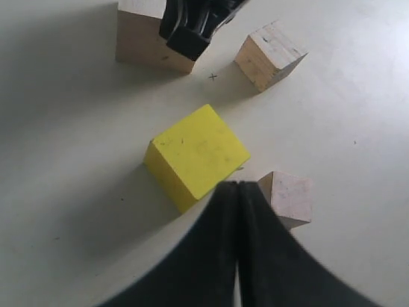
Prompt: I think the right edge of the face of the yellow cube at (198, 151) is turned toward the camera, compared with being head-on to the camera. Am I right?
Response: nope

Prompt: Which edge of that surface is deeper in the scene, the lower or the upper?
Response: the upper edge

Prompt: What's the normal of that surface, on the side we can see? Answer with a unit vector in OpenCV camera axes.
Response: [0.24, -0.32, -0.91]

